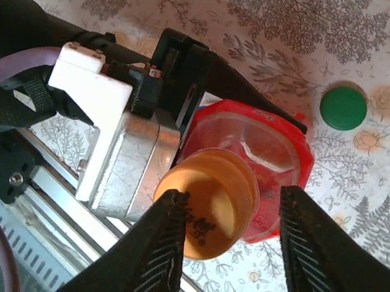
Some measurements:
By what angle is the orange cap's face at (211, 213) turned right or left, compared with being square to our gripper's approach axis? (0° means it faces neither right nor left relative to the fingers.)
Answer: 26 degrees left.
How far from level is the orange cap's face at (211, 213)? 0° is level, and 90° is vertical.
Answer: 10 degrees.
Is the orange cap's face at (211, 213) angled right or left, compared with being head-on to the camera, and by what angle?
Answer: 26 degrees left.
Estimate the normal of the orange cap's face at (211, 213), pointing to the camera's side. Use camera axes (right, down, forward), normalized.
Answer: [-0.48, 0.03, -0.88]
